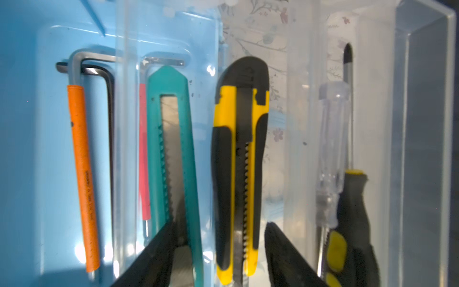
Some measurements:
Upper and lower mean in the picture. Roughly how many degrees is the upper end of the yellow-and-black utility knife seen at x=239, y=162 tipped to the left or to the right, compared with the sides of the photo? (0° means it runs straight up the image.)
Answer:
2° to the right
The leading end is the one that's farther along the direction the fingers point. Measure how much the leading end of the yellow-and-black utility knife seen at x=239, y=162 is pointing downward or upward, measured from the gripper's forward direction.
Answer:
66° upward
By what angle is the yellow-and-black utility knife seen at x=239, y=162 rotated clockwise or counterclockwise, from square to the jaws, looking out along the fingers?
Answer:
2° clockwise
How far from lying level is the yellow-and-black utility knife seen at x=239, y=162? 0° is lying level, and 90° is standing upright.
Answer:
3°
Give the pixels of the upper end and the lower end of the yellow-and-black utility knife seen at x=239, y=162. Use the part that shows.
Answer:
x=242, y=56 and x=233, y=286
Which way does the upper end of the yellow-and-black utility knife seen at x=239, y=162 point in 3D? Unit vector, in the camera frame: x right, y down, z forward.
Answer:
x=0.04, y=-1.00, z=-0.07
